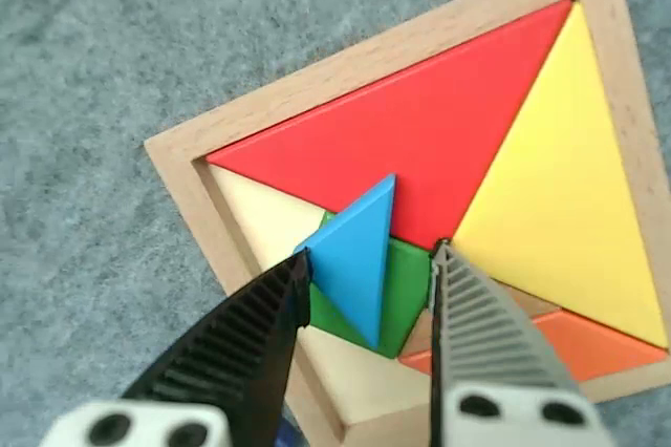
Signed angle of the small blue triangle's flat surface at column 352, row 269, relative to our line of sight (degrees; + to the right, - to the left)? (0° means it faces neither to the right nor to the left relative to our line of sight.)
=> -17
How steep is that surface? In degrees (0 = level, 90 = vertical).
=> 10 degrees
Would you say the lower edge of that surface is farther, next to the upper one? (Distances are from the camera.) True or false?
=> true
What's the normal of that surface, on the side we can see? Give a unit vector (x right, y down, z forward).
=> x=-0.29, y=0.36, z=-0.89
